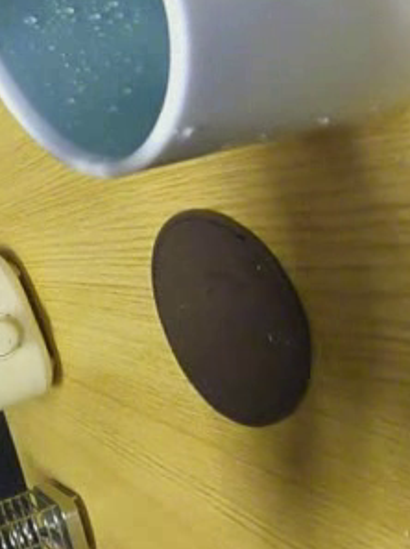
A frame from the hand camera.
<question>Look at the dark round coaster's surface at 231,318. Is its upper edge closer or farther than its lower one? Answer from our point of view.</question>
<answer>closer</answer>
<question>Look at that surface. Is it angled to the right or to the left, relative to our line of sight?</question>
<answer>to the left</answer>
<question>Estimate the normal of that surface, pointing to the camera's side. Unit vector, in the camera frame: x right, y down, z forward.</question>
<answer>x=-0.71, y=0.34, z=-0.62</answer>
